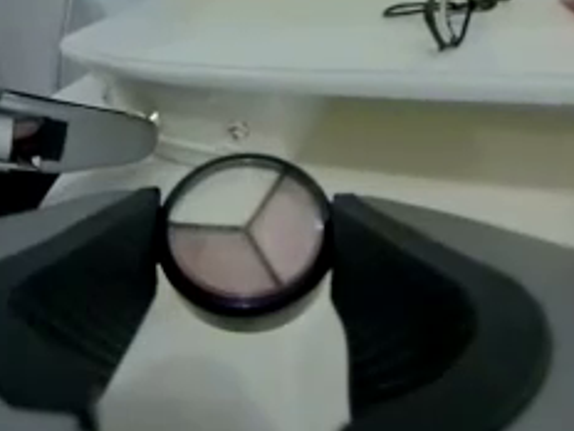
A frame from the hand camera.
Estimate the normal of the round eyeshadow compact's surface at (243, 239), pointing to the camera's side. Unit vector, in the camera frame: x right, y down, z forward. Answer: [0.04, -0.29, -0.96]
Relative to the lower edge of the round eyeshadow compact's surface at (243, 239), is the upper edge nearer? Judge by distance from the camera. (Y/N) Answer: N
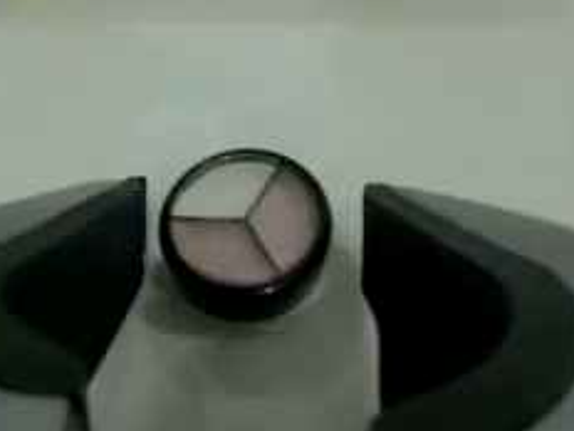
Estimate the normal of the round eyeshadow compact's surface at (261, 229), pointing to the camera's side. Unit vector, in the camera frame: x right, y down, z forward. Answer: [0.01, -0.60, -0.80]
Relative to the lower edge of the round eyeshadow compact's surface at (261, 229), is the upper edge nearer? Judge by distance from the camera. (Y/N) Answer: N
